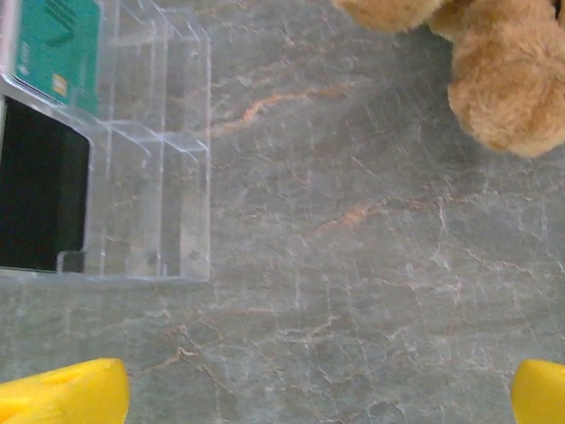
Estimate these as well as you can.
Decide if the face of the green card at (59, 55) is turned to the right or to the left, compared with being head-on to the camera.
to the right
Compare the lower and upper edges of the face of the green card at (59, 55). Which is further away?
the upper edge
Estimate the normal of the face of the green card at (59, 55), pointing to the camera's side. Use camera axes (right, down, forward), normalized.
x=0.93, y=-0.12, z=-0.35
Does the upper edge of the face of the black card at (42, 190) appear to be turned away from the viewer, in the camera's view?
yes
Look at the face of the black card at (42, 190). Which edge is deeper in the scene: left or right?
the right edge
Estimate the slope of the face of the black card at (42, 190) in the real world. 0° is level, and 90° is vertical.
77 deg
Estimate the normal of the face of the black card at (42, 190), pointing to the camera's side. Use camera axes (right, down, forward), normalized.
x=0.92, y=-0.16, z=-0.35
